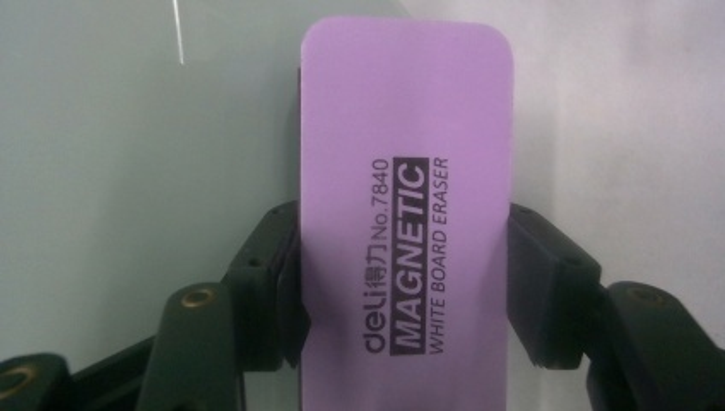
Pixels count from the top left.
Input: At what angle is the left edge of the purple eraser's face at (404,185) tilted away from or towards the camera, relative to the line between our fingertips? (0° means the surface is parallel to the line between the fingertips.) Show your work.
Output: Normal (right, down, forward): x=-0.01, y=0.09, z=-1.00
Line between the fingertips: x=1.00, y=0.00, z=0.00
Result: 1° away from the camera
